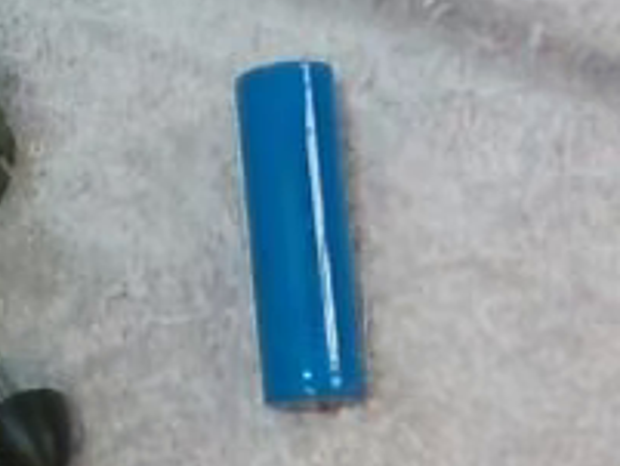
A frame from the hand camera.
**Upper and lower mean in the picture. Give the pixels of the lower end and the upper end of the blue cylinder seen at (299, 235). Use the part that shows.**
(318, 407) and (281, 62)

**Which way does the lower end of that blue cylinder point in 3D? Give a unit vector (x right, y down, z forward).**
(0.11, 0.97, -0.23)

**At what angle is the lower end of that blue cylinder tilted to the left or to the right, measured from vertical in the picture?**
6° right

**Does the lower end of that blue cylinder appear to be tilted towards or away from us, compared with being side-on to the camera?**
towards

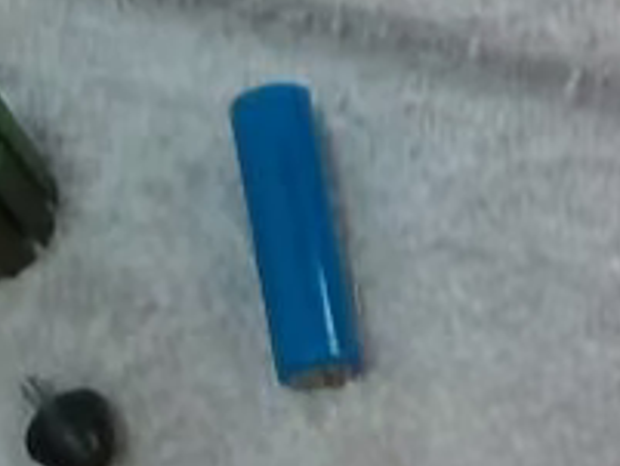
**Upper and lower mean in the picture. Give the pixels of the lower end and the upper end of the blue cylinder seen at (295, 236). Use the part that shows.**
(325, 386) and (265, 86)

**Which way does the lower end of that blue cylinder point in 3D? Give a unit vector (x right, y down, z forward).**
(0.18, 0.90, -0.39)

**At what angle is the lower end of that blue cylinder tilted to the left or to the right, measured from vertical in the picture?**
11° right

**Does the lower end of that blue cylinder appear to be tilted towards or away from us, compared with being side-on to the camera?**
towards

